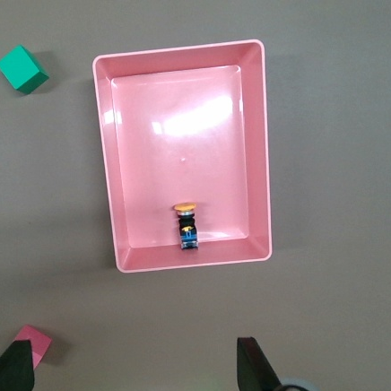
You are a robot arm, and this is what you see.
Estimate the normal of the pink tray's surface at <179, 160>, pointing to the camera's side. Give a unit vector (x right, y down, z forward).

x=0.09, y=0.14, z=-0.99

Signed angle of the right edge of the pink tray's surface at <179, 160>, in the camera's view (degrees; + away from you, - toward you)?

2

